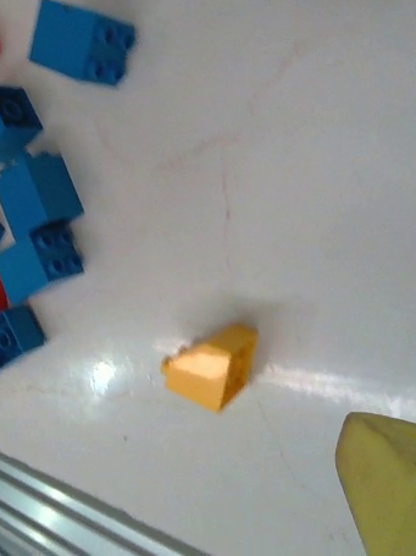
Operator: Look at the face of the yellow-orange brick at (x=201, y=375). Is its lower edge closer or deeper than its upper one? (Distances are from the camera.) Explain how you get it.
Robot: Normal (right, down, forward): x=-0.43, y=0.19, z=-0.88
Result: Deeper
